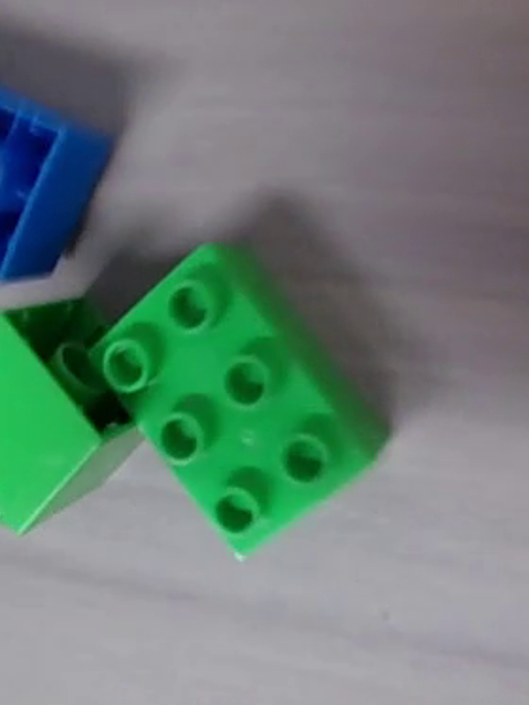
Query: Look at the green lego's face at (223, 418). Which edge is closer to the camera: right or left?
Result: Right.
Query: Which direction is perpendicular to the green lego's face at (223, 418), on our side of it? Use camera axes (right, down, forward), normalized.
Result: (-0.30, 0.09, -0.95)
